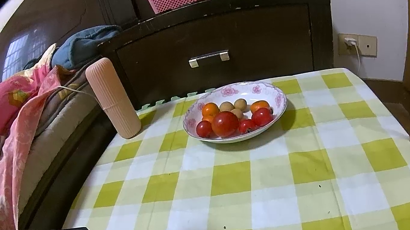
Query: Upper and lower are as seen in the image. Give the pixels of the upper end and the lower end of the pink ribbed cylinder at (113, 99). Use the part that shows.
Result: (96, 61) and (133, 136)
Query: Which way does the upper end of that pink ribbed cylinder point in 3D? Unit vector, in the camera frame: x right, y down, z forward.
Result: x=-0.24, y=-0.83, z=-0.51
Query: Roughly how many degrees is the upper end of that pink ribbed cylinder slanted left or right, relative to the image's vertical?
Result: Left by 26 degrees.
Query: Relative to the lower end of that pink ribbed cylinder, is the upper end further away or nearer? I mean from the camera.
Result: Nearer.
